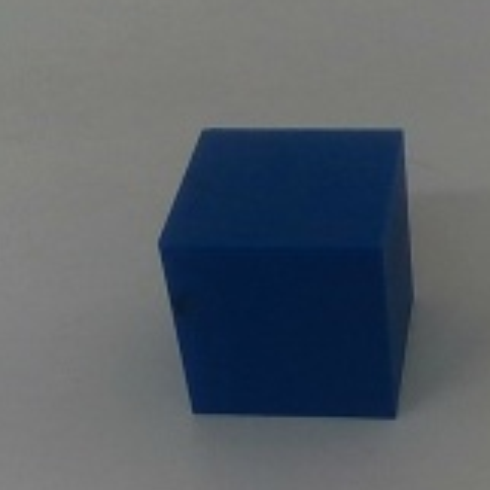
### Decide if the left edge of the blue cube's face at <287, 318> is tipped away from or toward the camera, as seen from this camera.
Away

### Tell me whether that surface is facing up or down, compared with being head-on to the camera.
Down

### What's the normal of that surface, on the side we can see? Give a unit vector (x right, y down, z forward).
[-0.16, 0.56, -0.81]

